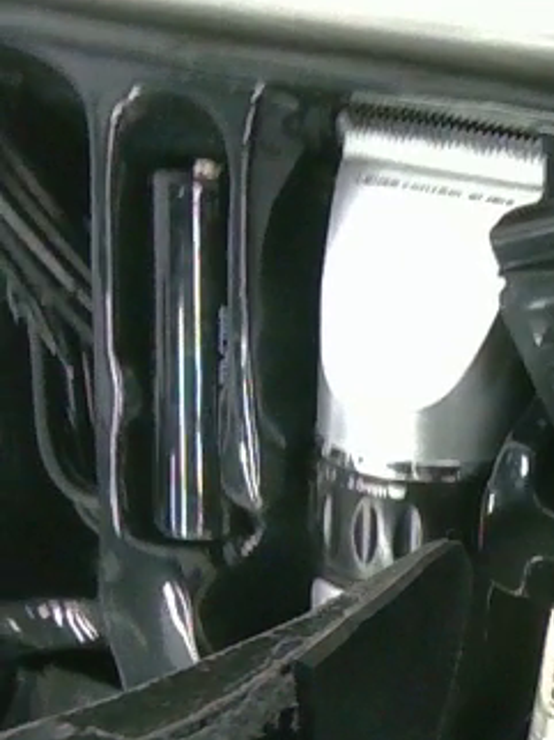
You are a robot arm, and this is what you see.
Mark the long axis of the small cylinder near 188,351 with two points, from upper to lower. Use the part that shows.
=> 192,158 and 185,541
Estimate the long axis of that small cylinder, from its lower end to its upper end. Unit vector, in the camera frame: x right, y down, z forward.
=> [0.04, -0.99, -0.13]
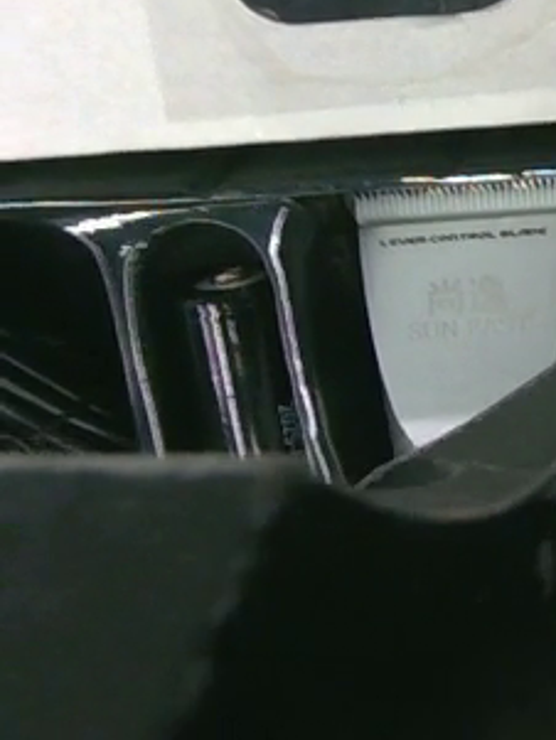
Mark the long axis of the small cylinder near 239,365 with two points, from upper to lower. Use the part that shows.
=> 222,269 and 257,463
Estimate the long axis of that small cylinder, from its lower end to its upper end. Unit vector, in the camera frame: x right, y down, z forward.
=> [-0.19, -0.93, -0.33]
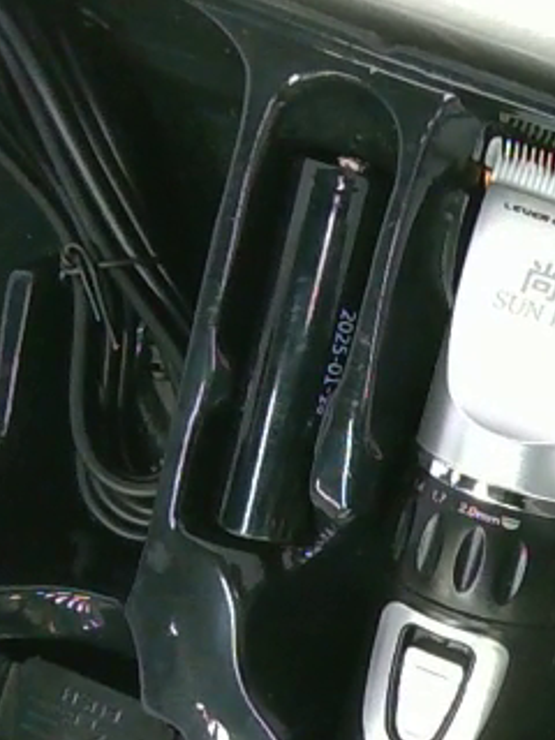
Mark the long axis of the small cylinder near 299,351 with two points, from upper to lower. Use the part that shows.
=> 346,158 and 254,539
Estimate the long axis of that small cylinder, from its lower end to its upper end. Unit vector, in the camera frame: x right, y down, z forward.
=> [0.24, -0.96, -0.18]
